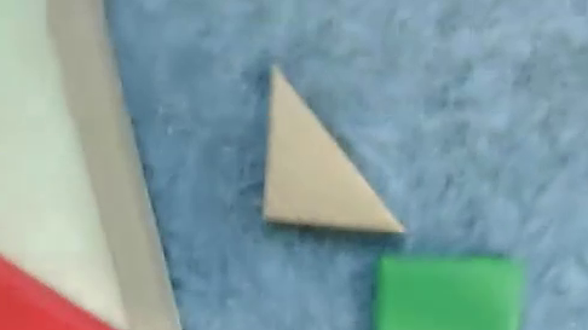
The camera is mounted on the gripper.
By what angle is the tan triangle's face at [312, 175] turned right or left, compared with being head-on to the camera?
2° left
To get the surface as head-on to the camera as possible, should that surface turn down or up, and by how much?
Turn it 3° up
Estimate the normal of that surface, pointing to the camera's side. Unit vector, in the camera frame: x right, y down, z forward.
[-0.07, 0.03, -1.00]
